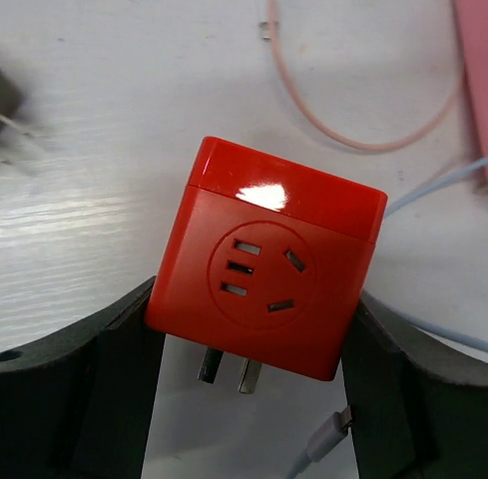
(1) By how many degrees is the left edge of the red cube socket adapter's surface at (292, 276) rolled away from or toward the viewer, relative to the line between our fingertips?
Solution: 3 degrees toward
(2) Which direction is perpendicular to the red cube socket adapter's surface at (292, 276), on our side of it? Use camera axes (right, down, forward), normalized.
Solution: (-0.02, 0.00, -1.00)
